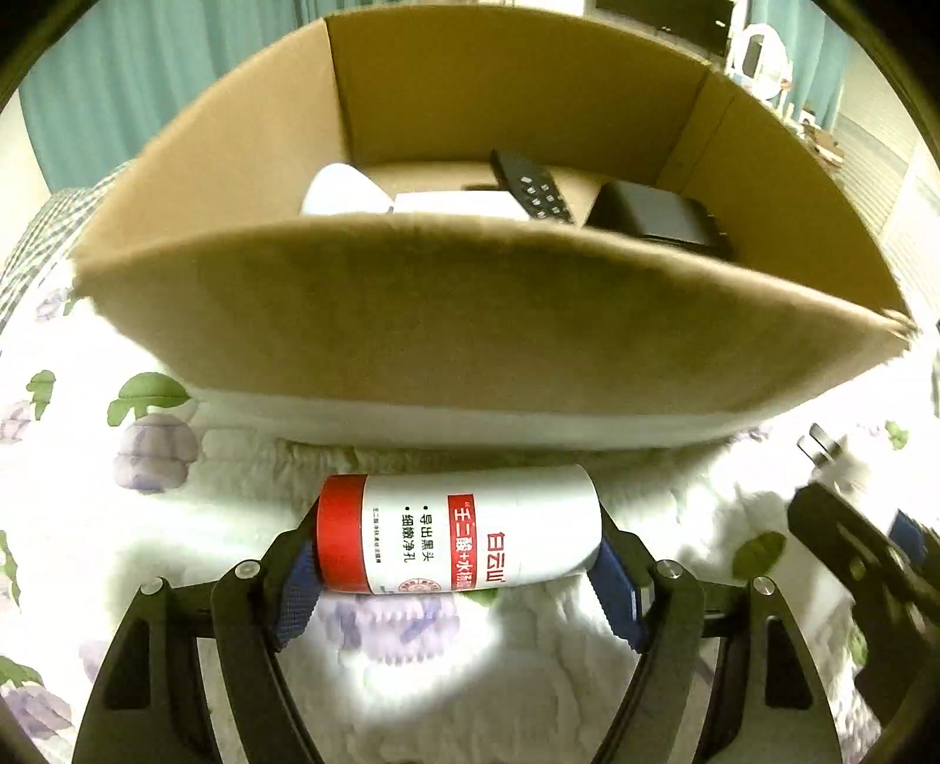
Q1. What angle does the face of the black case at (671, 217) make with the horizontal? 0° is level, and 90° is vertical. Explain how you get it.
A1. Normal (right, down, forward): x=0.10, y=-0.28, z=-0.95
Up: x=0.08, y=-0.48, z=-0.87
Result: 13°

